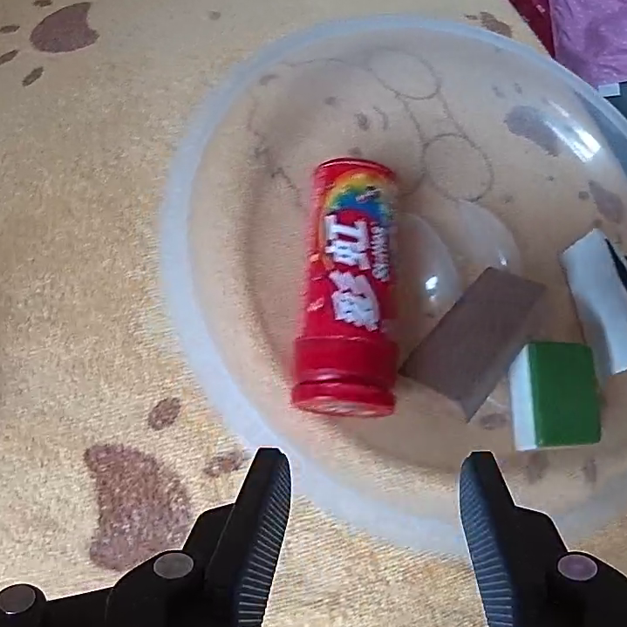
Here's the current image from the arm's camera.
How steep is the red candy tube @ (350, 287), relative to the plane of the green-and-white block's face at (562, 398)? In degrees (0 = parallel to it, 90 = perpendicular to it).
0°

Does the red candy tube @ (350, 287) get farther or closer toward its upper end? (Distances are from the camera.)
farther

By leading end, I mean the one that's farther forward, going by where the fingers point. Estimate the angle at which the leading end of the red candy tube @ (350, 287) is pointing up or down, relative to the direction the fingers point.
58° up

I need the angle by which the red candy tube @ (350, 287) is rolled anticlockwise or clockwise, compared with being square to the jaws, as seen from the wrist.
3° clockwise

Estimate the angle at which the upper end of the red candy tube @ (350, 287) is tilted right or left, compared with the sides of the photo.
3° right

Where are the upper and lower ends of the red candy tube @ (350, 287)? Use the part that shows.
(358, 157) and (342, 417)

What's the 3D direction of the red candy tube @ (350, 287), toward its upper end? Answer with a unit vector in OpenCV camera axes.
x=0.07, y=-0.95, z=0.30

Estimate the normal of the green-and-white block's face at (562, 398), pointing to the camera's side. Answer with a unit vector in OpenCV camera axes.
x=0.10, y=-0.30, z=-0.95

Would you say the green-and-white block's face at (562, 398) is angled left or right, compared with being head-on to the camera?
right

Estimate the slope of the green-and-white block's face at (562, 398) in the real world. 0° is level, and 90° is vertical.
3°

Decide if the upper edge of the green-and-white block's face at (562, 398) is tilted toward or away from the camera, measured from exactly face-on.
away

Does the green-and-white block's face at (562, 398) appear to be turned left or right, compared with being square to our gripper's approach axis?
right

